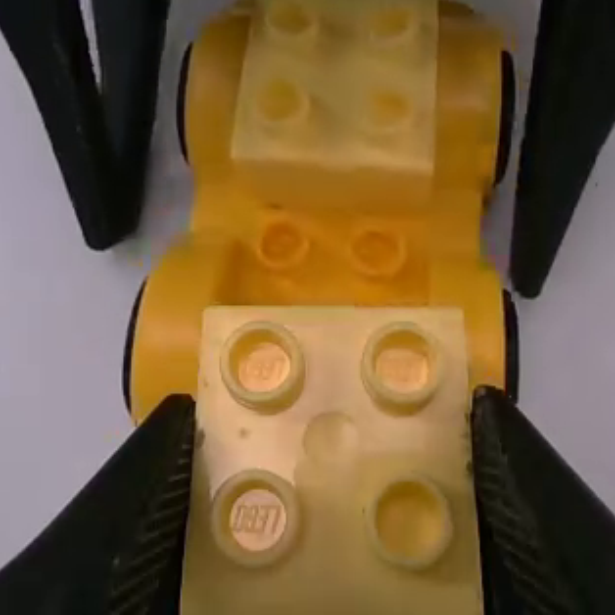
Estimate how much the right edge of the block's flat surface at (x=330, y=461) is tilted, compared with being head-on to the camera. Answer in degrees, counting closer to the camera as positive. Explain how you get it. Normal (right, down, forward): x=-0.07, y=-0.30, z=-0.95
Result: 3
